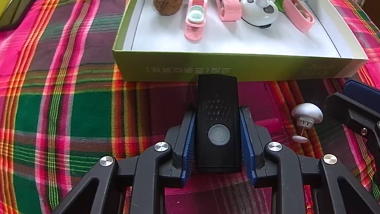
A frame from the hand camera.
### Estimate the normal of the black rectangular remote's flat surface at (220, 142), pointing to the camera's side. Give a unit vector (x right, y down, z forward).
[-0.03, -0.29, -0.96]

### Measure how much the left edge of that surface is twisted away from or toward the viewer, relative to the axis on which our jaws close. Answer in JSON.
{"direction": "toward", "degrees": 5}

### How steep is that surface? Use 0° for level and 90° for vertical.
7 degrees.

